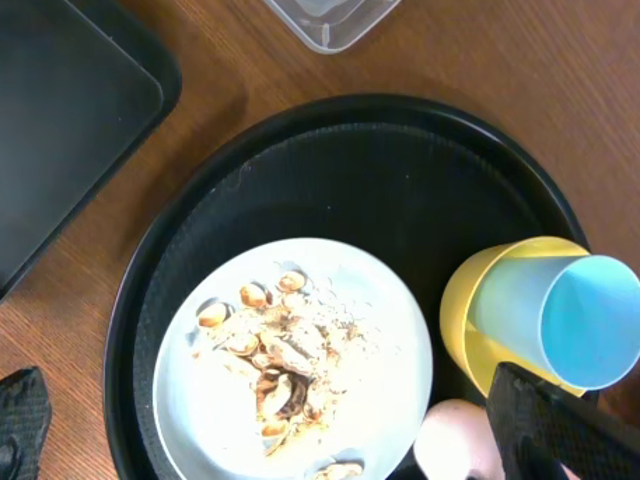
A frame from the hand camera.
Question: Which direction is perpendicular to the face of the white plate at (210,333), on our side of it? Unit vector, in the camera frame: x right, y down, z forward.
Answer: x=0.31, y=0.09, z=-0.95

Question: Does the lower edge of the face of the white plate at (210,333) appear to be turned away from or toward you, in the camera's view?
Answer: Away from me

